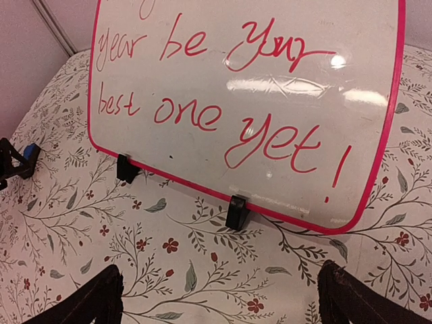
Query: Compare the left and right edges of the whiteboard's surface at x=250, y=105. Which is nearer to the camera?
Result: right
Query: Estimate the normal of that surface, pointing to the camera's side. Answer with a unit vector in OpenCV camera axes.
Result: [-0.47, 0.24, -0.85]
